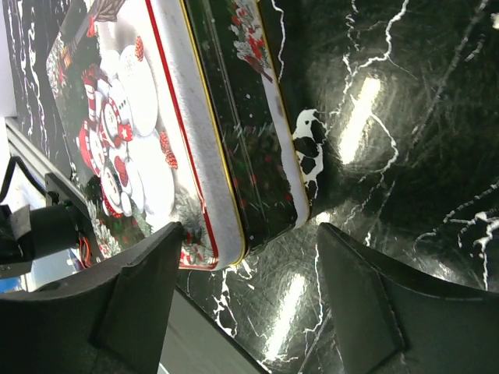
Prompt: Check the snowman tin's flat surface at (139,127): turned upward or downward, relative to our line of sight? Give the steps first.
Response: Normal (right, down, forward): x=-0.69, y=0.22, z=-0.69
Result: Down.

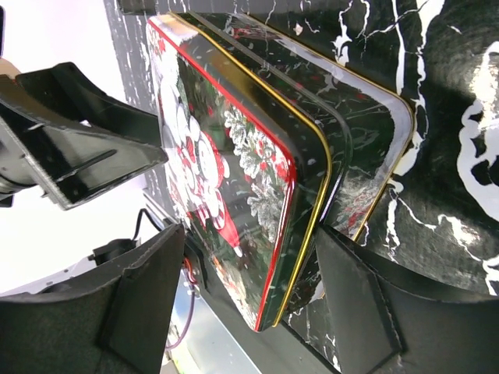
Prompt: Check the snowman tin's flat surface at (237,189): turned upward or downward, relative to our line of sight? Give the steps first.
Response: Normal (right, down, forward): x=-0.84, y=0.30, z=-0.45
Result: Down.

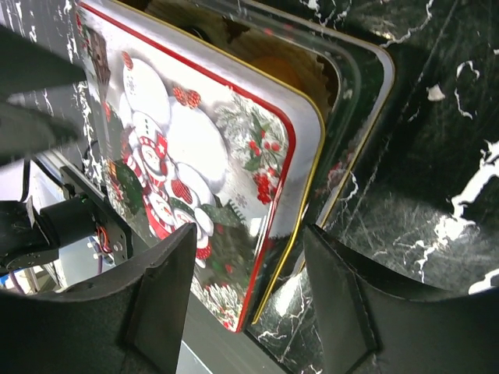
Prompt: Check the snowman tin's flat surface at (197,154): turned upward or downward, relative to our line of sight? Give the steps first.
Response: Normal (right, down, forward): x=-0.67, y=0.38, z=-0.64
Result: Down.

